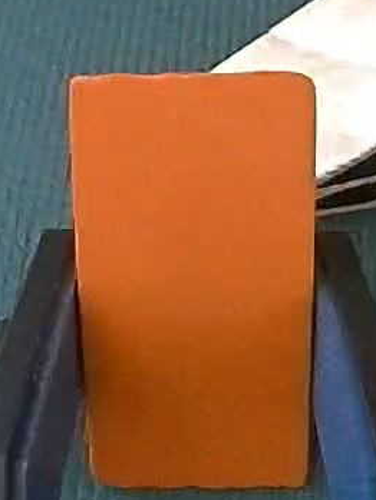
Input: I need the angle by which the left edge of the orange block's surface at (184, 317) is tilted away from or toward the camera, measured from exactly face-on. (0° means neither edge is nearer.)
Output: Away by 2°.
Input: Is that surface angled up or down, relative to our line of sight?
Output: Down.
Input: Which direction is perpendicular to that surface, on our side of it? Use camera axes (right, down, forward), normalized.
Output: x=-0.03, y=0.35, z=-0.94
